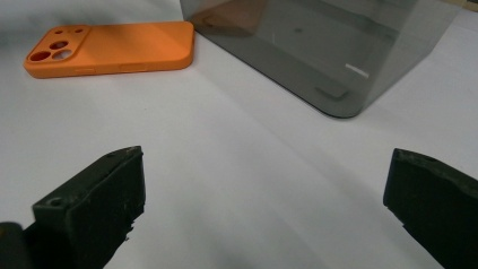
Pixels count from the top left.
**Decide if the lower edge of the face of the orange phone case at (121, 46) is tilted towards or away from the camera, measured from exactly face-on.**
towards

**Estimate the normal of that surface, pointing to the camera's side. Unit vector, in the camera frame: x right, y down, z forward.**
x=0.00, y=-0.63, z=-0.78

